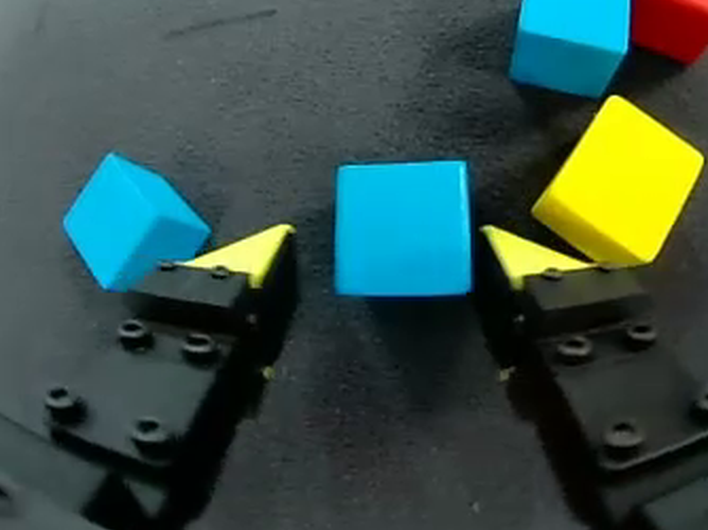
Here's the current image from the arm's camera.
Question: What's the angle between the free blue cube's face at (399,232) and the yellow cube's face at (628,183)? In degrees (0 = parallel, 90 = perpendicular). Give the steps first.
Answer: Normal (right, down, forward): [-0.21, -0.02, -0.98]
Other normal: [-0.25, -0.03, -0.97]
Result: 2°

